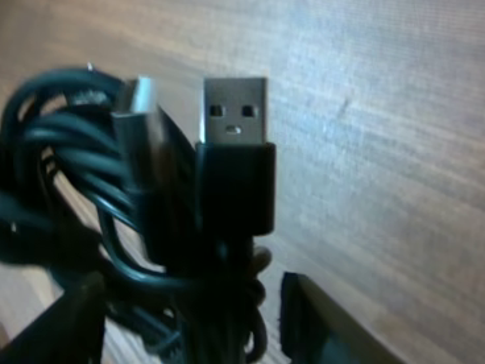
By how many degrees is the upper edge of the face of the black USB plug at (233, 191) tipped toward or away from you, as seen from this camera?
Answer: 26° toward
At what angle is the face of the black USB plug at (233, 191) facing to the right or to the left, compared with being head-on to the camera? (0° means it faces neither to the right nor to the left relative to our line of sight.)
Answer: 1° left
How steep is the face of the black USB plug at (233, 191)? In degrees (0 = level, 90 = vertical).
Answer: 49°
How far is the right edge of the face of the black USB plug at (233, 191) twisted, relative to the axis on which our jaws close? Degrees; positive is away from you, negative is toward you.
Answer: -5
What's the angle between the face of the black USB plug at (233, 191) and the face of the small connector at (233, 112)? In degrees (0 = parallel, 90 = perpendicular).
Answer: 26°
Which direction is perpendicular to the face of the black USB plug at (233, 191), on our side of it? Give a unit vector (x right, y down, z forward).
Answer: x=0.00, y=0.42, z=-0.91
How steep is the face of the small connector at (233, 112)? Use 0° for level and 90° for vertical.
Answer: 35°
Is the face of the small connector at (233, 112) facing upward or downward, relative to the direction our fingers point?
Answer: Up
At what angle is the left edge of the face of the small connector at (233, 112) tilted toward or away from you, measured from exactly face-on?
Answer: 3° away
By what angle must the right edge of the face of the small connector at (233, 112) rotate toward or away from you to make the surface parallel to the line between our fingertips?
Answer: Turn it 7° away from me
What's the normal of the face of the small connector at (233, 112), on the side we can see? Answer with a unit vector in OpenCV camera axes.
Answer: x=-0.03, y=-0.02, z=-1.00
